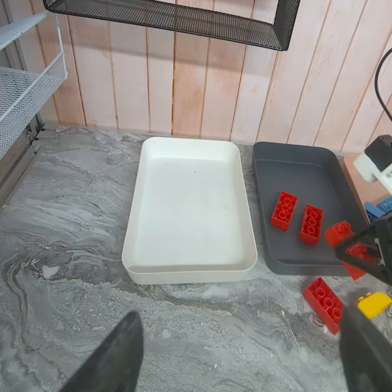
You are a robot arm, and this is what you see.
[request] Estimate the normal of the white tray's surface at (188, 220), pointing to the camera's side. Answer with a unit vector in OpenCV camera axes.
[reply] (0.06, -0.67, -0.74)
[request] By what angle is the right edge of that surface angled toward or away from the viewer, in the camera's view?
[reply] 3° away
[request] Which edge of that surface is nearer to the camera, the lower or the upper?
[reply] Lower
